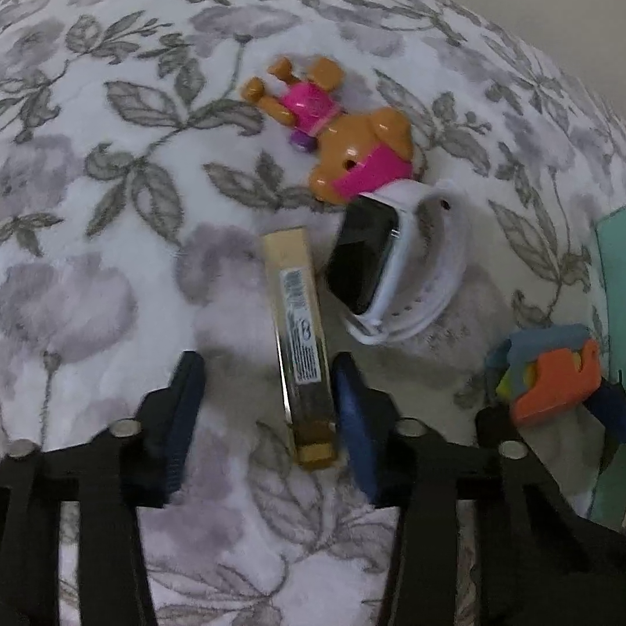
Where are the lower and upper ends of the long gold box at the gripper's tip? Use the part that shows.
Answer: column 317, row 469 and column 282, row 229
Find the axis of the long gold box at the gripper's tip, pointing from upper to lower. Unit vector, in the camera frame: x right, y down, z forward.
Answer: (0.16, 0.96, -0.23)
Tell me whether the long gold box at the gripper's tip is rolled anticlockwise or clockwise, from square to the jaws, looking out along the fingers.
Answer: anticlockwise
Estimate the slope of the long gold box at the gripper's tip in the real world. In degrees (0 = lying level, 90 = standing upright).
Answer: 5 deg
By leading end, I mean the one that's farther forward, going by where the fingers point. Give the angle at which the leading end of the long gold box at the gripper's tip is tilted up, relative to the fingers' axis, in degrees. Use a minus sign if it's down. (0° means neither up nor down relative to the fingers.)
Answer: 53
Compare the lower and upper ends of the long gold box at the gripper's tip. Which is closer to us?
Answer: the lower end
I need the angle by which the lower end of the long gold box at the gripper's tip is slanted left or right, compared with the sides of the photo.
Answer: right by 8 deg
